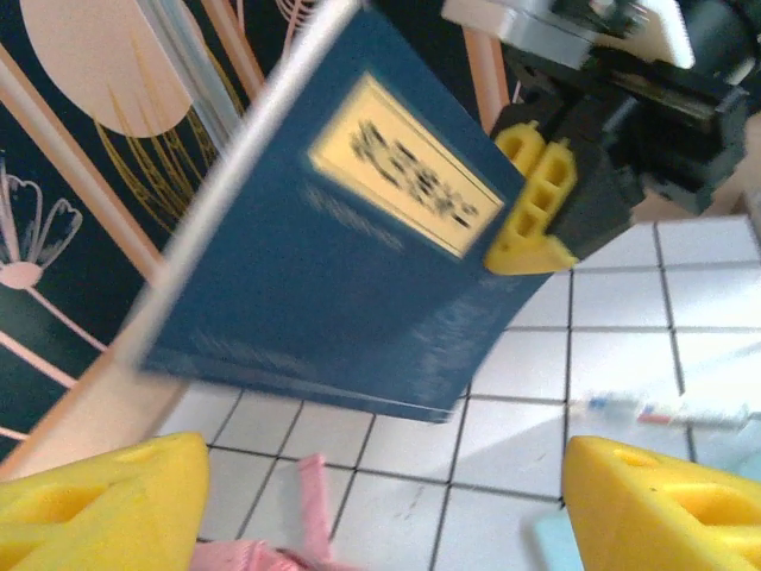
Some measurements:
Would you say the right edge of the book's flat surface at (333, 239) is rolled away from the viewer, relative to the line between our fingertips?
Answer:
yes
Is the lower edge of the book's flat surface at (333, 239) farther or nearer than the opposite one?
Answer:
farther
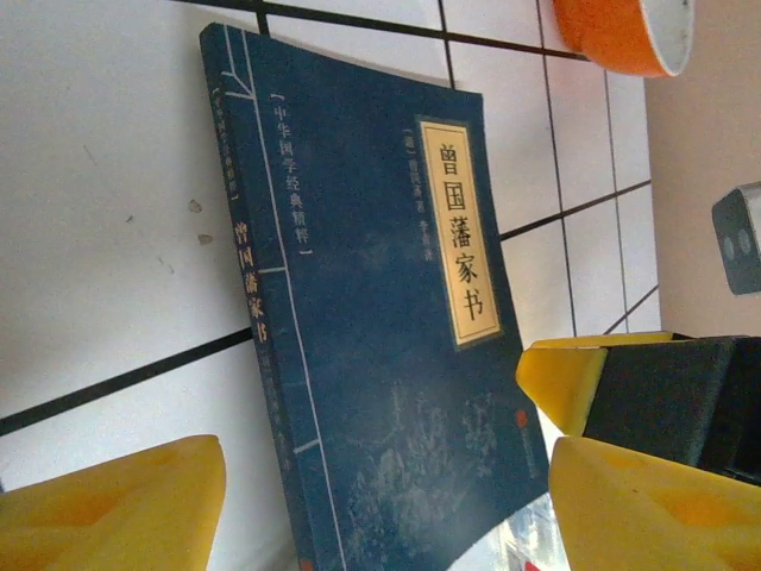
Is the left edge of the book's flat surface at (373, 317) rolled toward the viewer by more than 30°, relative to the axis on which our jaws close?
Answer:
yes
